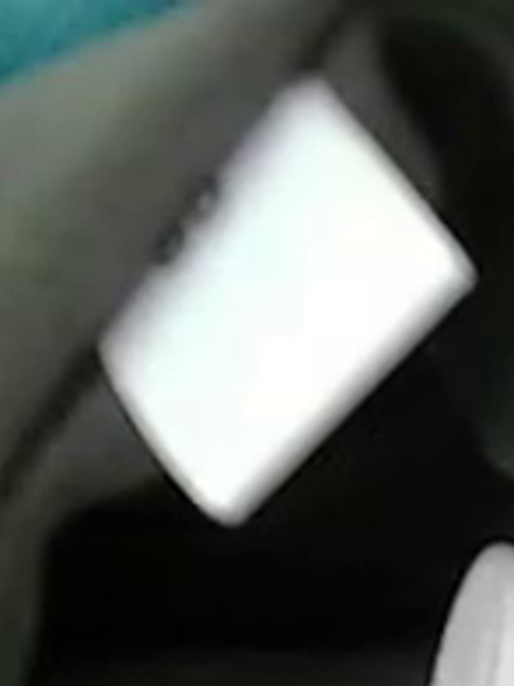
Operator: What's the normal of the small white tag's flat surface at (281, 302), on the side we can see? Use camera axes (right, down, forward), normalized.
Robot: (-0.40, -0.35, -0.85)
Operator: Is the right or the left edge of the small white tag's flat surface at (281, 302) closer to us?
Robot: The right edge
